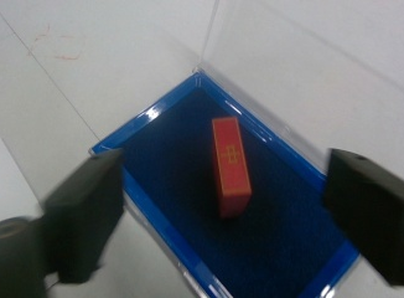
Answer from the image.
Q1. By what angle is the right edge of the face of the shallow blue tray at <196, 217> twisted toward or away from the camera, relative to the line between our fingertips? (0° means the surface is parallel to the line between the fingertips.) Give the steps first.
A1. Normal (right, down, forward): [-0.03, -0.43, -0.90]
Line between the fingertips: [1.00, 0.01, 0.02]
Result: 3° toward

